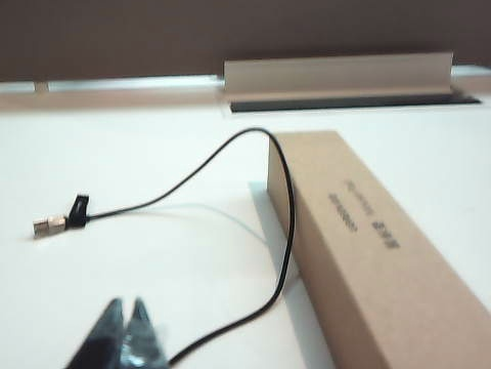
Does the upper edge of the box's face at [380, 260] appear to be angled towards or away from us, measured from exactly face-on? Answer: Away.
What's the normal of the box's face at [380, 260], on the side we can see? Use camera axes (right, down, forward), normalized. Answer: [0.00, -0.87, -0.50]
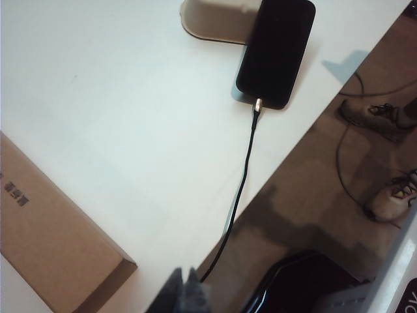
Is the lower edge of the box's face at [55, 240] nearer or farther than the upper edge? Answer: Nearer.
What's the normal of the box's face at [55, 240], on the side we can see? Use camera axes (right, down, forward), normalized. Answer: [0.04, -0.39, -0.92]
